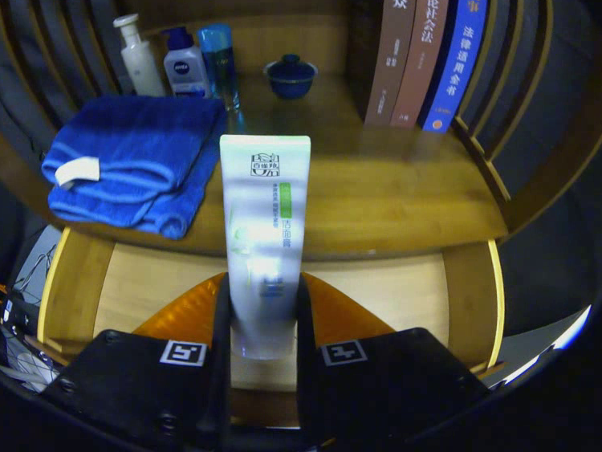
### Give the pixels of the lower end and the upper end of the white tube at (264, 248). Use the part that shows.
(265, 359) and (263, 134)

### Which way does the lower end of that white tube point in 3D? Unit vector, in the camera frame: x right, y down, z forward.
x=-0.02, y=0.95, z=0.30

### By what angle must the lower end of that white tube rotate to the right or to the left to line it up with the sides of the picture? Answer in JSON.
{"turn": "none", "degrees": 0}

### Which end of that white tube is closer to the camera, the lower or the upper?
Upper.

